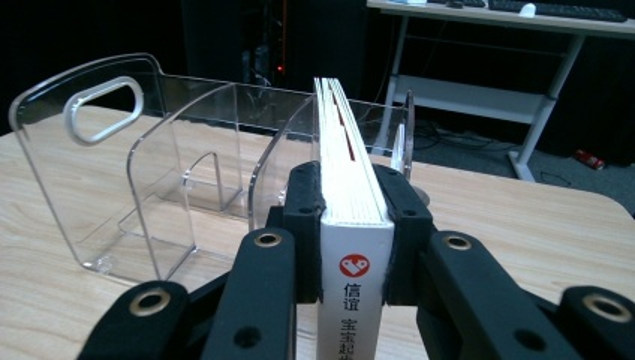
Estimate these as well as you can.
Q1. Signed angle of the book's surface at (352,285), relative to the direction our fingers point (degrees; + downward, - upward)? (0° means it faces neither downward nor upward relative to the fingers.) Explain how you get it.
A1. Normal (right, down, forward): [0.02, 0.42, -0.91]
Fingers: [-0.01, -0.31, 0.95]
Result: 7

